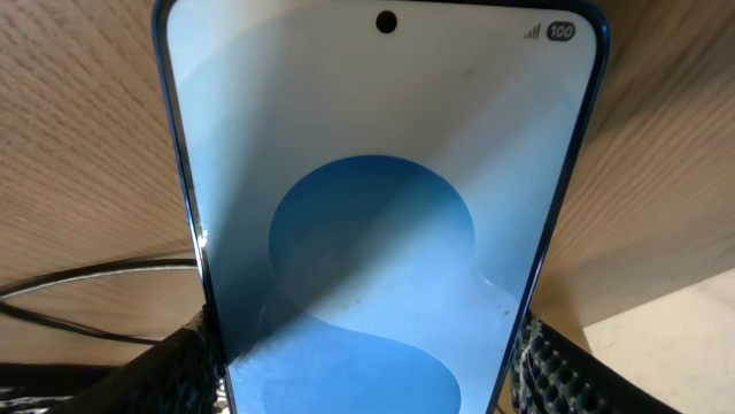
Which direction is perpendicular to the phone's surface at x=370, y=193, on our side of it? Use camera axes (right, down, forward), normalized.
[0.00, 0.43, -0.90]
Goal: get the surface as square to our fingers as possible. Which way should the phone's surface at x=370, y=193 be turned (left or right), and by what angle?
turn it 1 degree left
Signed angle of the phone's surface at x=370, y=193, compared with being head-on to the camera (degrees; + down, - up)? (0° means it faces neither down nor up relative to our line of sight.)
23
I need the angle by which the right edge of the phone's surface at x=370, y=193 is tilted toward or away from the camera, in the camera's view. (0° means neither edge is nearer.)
1 degree away
